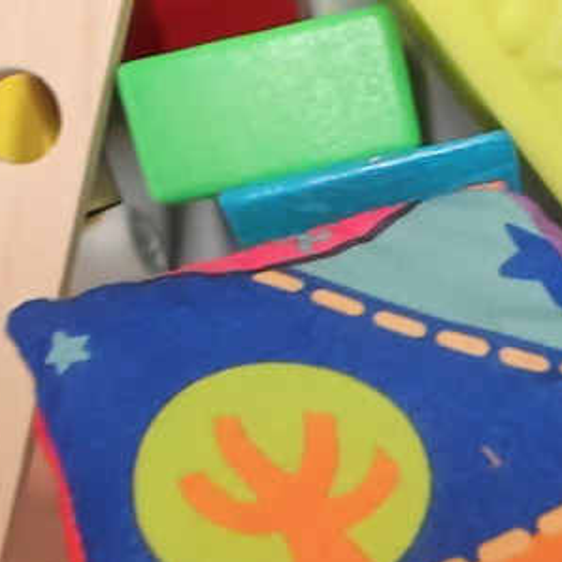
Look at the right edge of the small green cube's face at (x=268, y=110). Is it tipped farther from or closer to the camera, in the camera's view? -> closer to the camera
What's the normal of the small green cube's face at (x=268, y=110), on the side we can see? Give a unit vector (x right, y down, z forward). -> x=-0.14, y=0.05, z=-0.99
